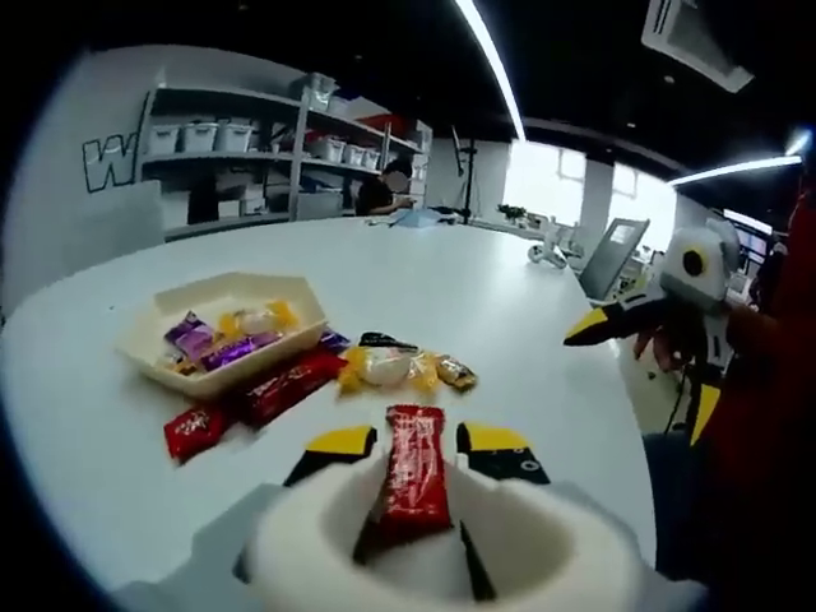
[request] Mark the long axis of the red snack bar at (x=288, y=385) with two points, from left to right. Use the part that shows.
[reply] (x=239, y=418) and (x=339, y=352)
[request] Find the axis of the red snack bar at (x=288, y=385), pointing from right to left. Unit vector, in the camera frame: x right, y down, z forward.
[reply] x=-0.46, y=0.31, z=-0.83
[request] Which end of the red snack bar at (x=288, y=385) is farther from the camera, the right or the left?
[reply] The right end.
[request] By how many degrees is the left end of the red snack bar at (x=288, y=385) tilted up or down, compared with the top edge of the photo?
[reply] Down by 34 deg.
